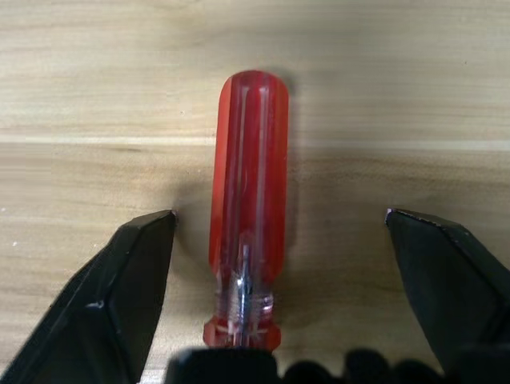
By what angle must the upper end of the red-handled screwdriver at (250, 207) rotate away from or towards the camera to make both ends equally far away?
Turn it towards the camera by 10 degrees.
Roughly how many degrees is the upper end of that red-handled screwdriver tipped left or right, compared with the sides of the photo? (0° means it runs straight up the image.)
Right by 2 degrees.
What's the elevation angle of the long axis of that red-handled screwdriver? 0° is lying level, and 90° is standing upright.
1 degree.
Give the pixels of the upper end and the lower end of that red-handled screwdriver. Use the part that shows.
(256, 70) and (244, 349)
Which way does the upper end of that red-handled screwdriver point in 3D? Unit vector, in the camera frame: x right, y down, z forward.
x=0.04, y=-0.98, z=0.20
